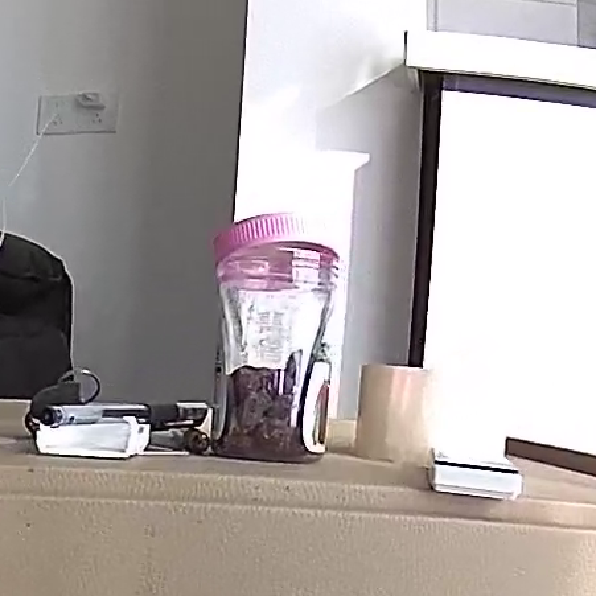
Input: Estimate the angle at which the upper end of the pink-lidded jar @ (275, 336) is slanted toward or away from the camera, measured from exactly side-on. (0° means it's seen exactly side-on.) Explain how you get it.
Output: Ends: upper (279, 213); lower (270, 461)
Axis, lower to upper (right, down, forward): (0.04, -0.94, 0.33)
Result: 17° away from the camera
